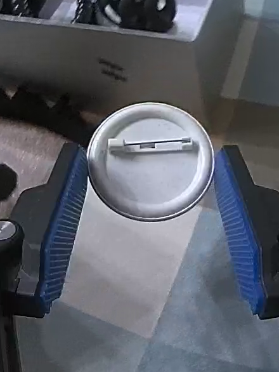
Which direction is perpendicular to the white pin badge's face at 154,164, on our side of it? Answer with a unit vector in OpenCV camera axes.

x=-0.02, y=-0.23, z=-0.97

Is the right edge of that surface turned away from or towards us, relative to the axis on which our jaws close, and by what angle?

1° away

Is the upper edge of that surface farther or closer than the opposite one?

Farther

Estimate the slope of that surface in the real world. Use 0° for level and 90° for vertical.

16°

